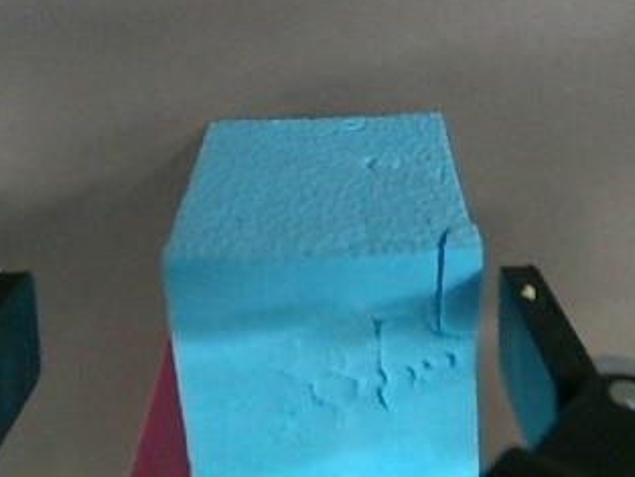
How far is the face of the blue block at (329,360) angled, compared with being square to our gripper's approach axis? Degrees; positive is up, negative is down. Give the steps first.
Normal (right, down, forward): (-0.05, 0.50, -0.86)
Fingers: (0.00, -0.41, 0.91)
Result: -6
